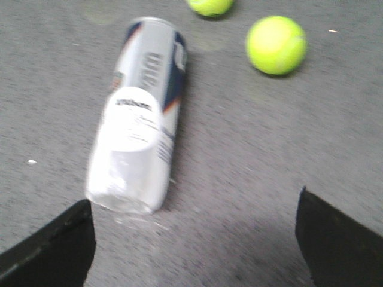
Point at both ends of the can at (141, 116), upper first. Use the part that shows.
(154, 17) and (127, 212)

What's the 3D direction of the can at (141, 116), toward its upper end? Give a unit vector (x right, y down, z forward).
[0.04, -0.91, 0.42]

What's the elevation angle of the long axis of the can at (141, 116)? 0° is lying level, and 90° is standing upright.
4°.

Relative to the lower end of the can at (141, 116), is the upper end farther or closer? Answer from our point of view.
Farther.

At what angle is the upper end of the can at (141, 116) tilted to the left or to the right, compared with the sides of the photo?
8° to the right.

